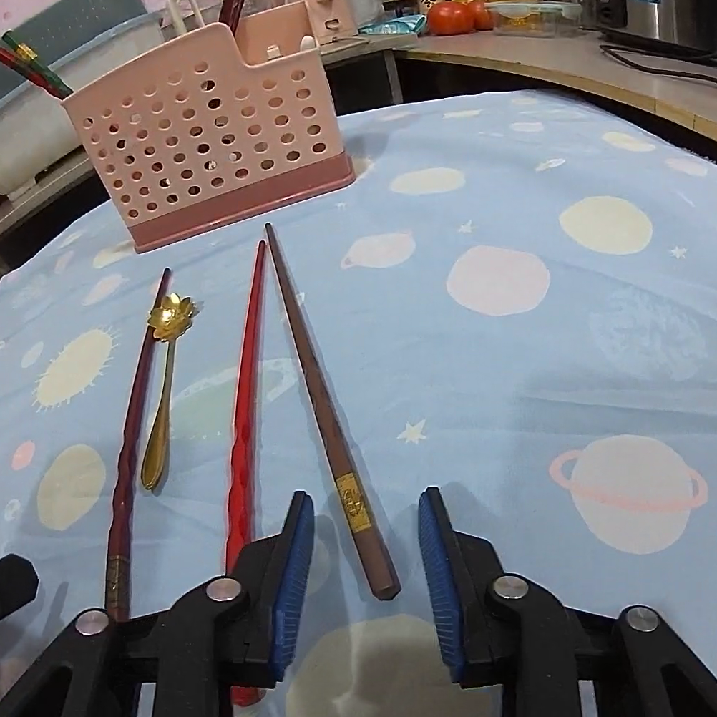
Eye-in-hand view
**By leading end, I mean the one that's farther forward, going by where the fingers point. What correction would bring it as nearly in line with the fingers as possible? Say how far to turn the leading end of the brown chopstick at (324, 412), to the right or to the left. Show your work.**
Ends: upper (267, 223); lower (388, 599)
Axis, lower to upper (right, down, forward): (-0.28, -0.62, 0.73)
Fingers: (0.02, -0.17, 0.98)
Result: Turn it right by 20 deg

